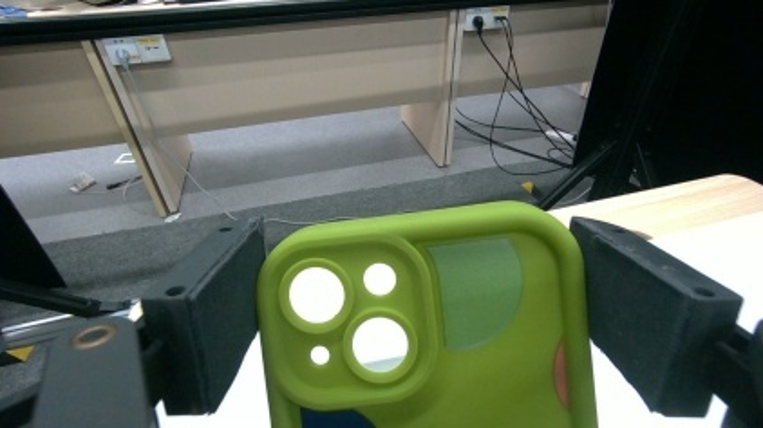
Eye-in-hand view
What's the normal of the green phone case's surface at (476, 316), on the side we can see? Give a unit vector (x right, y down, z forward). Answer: (0.01, 0.06, -1.00)
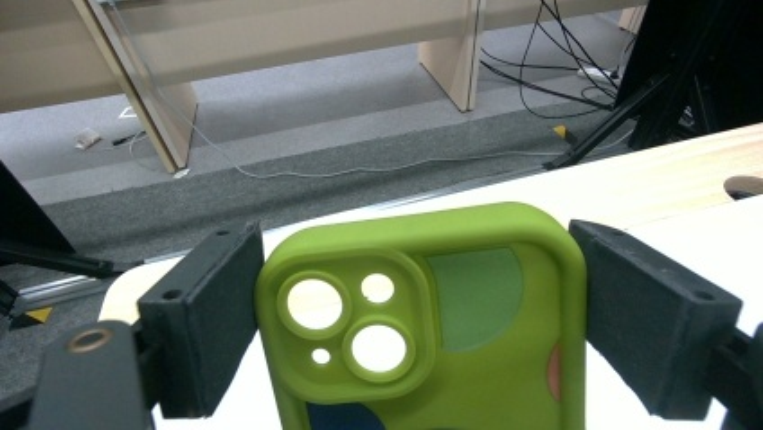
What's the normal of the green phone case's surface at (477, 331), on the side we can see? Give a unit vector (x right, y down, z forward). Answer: (-0.01, 0.19, -0.98)
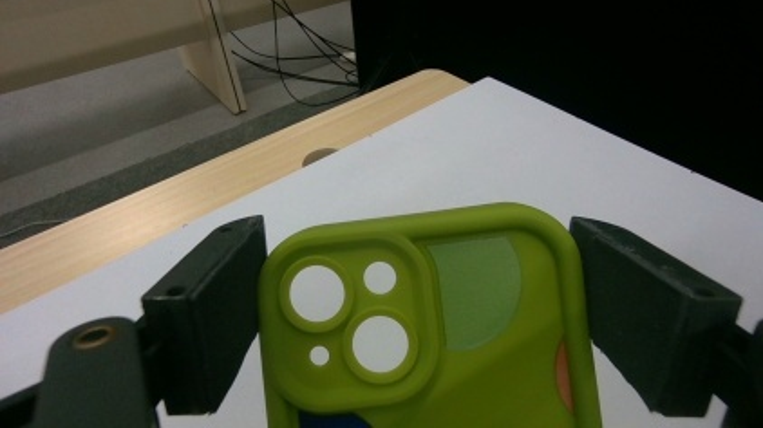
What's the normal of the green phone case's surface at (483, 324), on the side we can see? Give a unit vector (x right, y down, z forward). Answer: (-0.04, -0.03, -1.00)
